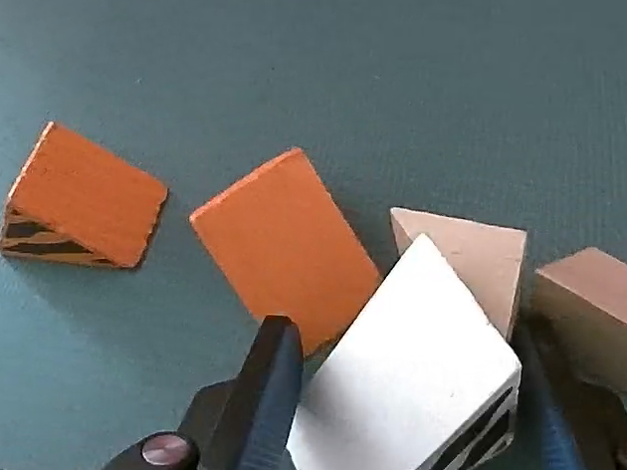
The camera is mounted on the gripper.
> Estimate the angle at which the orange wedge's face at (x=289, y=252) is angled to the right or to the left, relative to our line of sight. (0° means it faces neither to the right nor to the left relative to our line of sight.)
7° to the right
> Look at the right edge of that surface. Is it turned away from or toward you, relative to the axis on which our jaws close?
Away from me
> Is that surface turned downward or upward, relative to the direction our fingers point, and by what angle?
15° upward
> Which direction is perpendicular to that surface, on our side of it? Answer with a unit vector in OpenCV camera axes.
x=0.16, y=0.09, z=-0.98
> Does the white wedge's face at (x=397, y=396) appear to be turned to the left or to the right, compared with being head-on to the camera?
To the left
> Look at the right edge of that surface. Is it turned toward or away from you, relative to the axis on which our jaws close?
Toward me
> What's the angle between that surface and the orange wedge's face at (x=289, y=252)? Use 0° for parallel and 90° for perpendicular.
55°
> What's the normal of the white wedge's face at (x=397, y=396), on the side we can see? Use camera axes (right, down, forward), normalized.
x=-0.70, y=-0.11, z=-0.70
